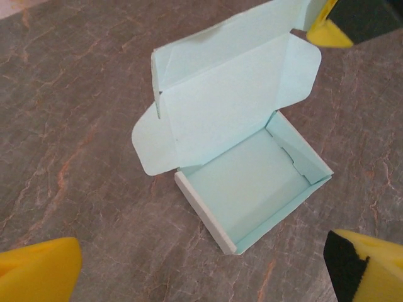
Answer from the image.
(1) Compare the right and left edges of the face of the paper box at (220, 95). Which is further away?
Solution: Right
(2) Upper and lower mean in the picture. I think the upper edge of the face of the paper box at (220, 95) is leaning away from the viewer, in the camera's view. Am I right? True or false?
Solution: False
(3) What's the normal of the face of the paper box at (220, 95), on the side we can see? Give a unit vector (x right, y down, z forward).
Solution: [0.55, 0.69, -0.47]
